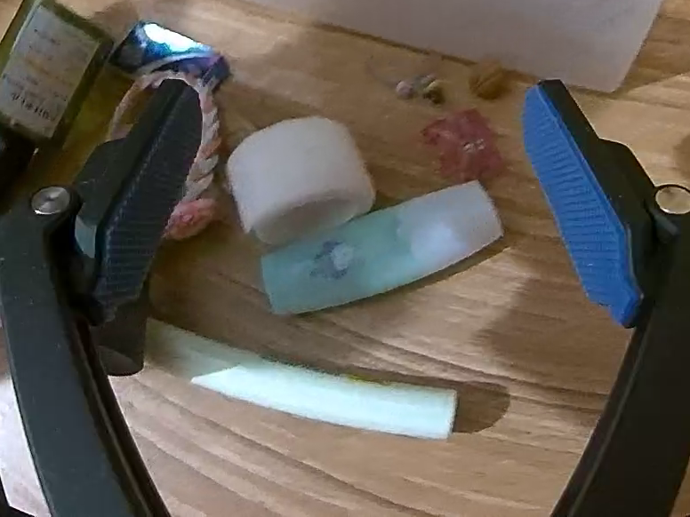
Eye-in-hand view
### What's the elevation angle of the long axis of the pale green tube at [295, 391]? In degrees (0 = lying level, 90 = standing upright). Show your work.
Ends: right [455, 418]; left [141, 341]
Axis, left to right (right, down, forward): (0.97, 0.19, -0.16)
Up: (-0.14, -0.27, -0.95)
Result: 2°

